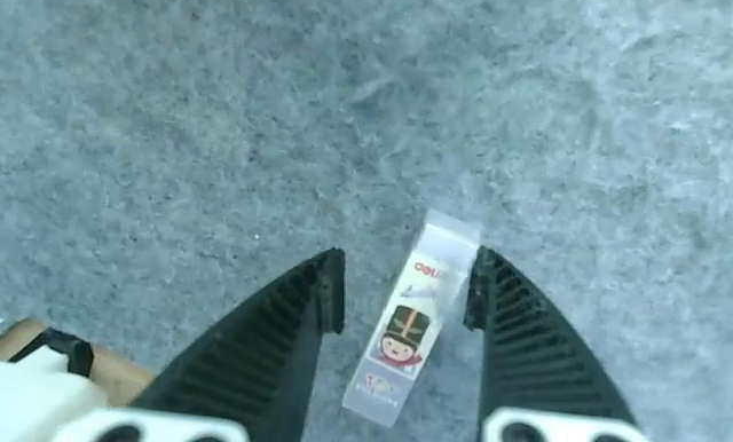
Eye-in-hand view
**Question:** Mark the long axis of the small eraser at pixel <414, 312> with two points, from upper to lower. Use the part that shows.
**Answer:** <461, 217> and <363, 418>

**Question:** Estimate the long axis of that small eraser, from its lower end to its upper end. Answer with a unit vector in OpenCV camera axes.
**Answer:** x=0.40, y=-0.88, z=-0.28

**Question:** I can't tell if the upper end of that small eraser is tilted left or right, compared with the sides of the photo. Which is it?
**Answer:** right

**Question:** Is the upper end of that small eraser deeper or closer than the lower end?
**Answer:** closer

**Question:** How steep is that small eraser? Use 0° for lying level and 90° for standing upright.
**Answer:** 3°

